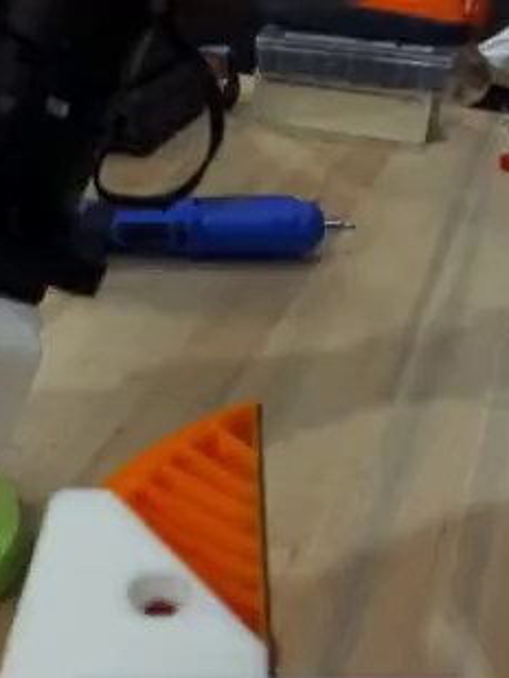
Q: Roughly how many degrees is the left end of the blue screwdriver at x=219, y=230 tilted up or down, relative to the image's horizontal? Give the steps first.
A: Ends: left x=84, y=232; right x=352, y=227
Result: Down by 1°
